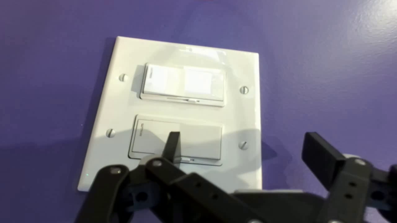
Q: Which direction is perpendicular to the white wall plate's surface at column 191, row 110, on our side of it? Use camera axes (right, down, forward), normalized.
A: (0.06, -0.37, -0.93)
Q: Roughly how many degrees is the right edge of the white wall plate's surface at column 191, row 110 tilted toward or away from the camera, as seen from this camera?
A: 2 degrees away from the camera
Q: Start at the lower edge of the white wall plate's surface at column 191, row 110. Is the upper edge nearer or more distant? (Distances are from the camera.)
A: More distant
